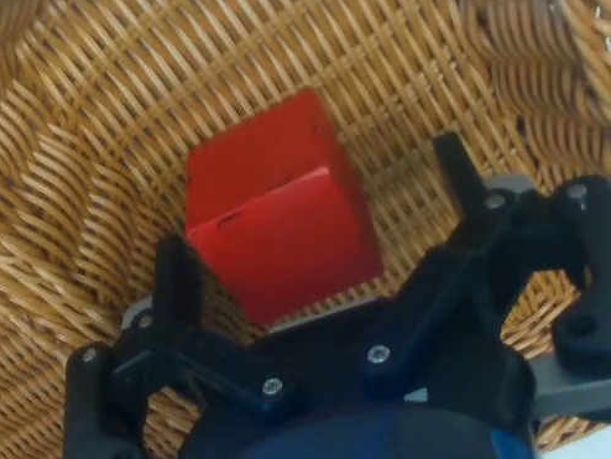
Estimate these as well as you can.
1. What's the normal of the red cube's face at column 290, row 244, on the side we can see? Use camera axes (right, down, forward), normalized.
x=0.10, y=0.59, z=-0.80
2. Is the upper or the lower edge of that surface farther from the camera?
The lower edge
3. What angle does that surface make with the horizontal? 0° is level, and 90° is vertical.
3°
